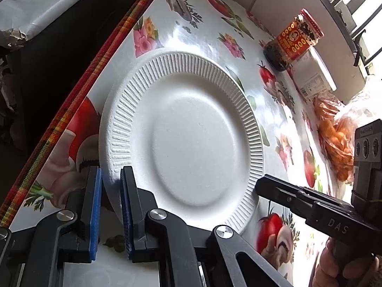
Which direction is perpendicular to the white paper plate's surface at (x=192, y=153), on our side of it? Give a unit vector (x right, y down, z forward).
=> (0.62, -0.22, -0.75)
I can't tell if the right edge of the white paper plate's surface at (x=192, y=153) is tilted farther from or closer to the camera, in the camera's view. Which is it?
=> Farther
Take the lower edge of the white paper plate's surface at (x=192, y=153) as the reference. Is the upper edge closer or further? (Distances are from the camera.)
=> Further
